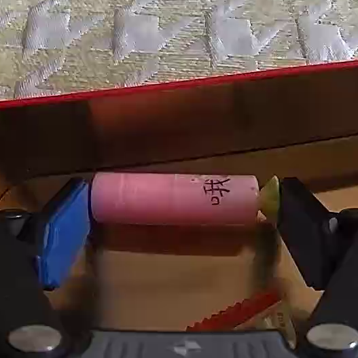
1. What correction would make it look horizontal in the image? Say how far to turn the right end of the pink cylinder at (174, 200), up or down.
0 degrees
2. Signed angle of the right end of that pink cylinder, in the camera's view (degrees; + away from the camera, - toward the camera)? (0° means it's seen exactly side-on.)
-3
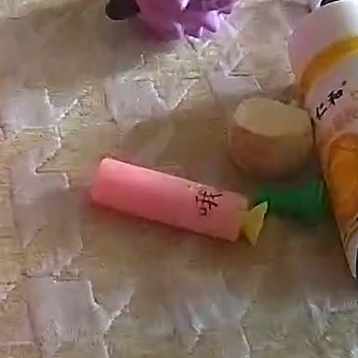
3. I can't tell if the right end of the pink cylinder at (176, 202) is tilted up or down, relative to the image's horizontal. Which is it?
down
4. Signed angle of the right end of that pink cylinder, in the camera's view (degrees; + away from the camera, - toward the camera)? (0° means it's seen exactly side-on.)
-7
